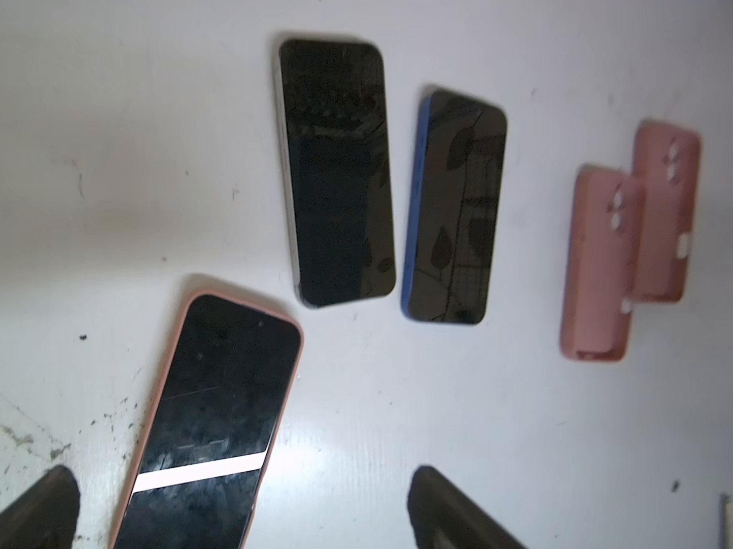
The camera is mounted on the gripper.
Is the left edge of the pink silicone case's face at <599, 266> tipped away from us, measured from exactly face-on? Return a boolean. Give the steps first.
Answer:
Normal (right, down, forward): (0.60, 0.00, -0.80)
Result: False
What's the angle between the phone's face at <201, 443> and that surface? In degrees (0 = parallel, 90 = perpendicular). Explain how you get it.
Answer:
Normal (right, down, forward): (0.59, 0.03, -0.80)
Other normal: (0.60, 0.00, -0.80)
Result: 2 deg
